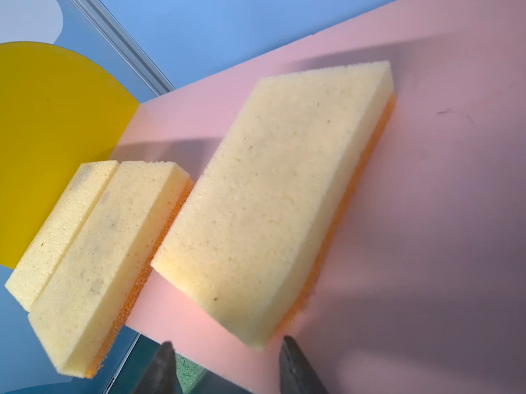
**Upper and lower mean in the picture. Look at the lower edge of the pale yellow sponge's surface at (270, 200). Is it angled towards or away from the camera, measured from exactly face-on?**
towards

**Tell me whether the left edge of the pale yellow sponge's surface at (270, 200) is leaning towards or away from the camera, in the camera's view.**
away

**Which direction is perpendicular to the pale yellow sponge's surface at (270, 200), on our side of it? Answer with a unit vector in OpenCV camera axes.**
(-0.44, -0.48, -0.76)

